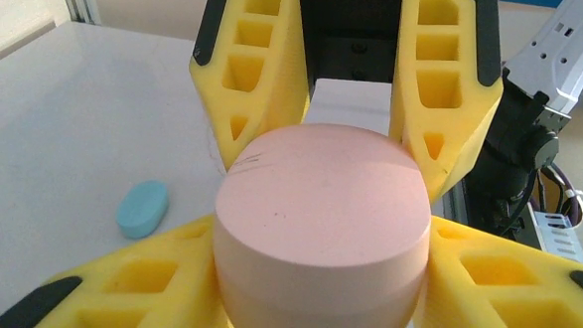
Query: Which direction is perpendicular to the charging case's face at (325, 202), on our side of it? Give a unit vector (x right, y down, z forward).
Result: x=0.01, y=-0.83, z=-0.56
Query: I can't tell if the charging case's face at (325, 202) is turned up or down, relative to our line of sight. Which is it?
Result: up
